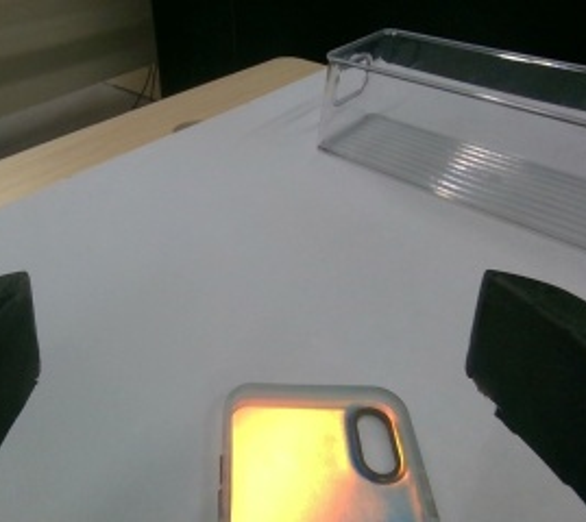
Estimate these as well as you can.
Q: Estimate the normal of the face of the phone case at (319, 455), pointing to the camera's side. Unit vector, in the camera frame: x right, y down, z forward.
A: [0.13, -0.76, -0.64]
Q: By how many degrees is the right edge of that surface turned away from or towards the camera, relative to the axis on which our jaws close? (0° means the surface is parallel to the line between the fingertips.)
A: 0 deg
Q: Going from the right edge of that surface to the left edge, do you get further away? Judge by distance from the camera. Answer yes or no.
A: no
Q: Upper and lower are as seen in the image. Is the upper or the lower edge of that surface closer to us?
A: lower
